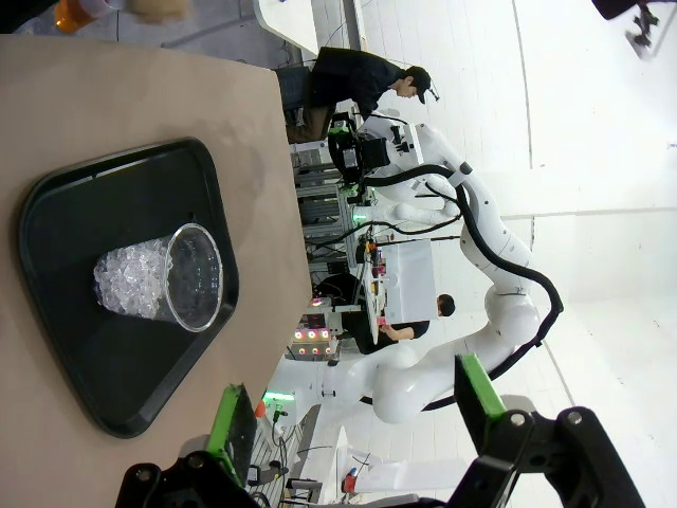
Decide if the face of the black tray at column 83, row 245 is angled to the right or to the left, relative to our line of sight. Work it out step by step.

Normal (right, down, forward): x=0.98, y=-0.04, z=-0.21
Result: To the right

